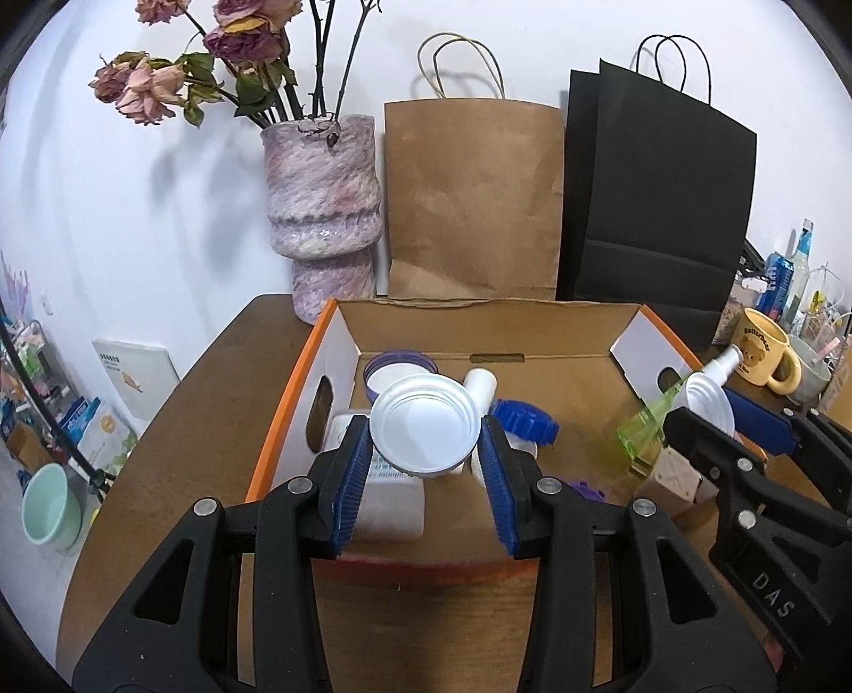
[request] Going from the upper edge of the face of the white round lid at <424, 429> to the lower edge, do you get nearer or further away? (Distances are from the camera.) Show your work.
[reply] Normal (right, down, forward): x=0.06, y=-0.62, z=-0.78
Result: Nearer.
